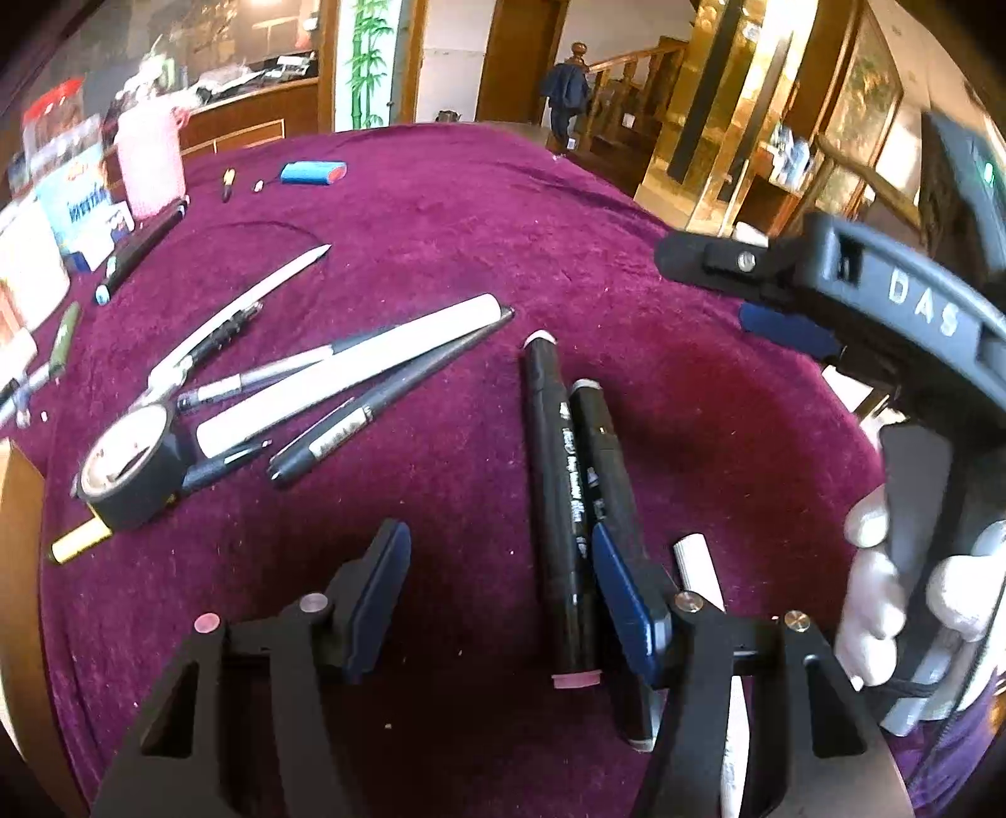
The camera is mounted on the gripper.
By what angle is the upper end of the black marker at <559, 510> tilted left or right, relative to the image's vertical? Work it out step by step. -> Ends: upper <536, 331>; lower <575, 687>
Result: 6 degrees left
